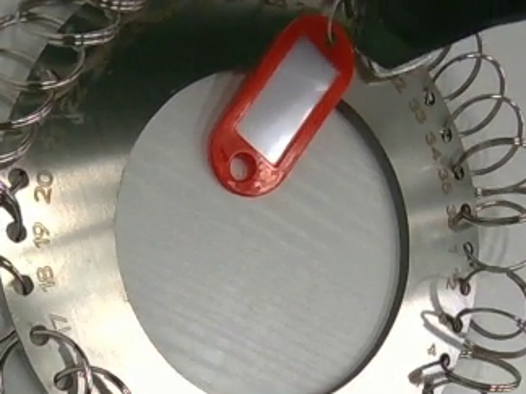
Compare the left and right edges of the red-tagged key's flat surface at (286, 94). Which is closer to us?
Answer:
the left edge
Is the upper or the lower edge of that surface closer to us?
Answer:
the lower edge
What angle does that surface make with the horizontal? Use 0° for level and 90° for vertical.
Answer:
3 degrees
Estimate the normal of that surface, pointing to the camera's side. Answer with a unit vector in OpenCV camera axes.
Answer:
[0.42, -0.17, -0.89]
